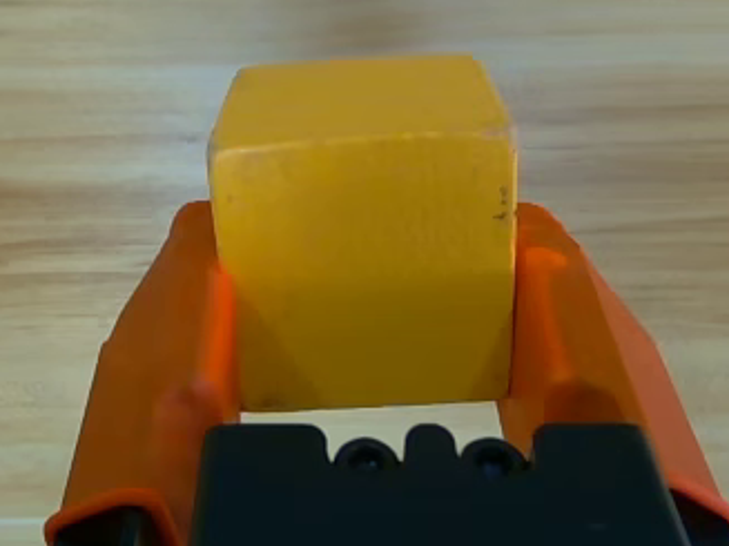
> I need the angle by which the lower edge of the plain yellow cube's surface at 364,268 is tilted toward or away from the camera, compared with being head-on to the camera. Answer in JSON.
{"direction": "away", "degrees": 28}
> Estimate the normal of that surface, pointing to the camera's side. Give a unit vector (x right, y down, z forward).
x=0.01, y=0.47, z=-0.88
